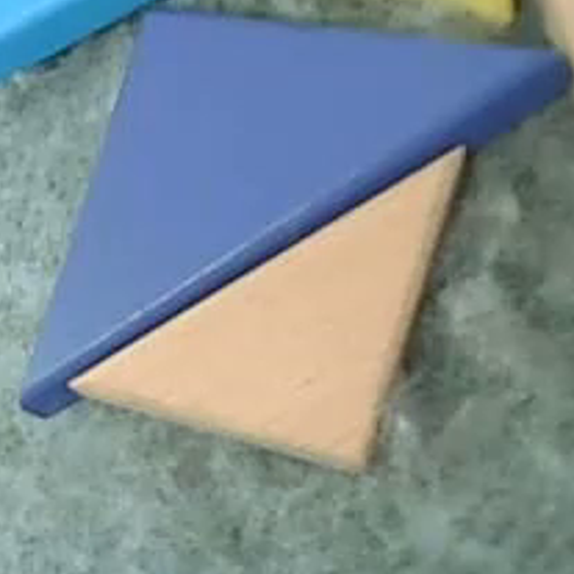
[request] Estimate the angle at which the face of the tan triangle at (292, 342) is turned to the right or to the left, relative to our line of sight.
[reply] 14 degrees to the left
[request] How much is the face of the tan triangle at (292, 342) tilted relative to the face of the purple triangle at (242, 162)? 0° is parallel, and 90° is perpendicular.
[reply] 5 degrees
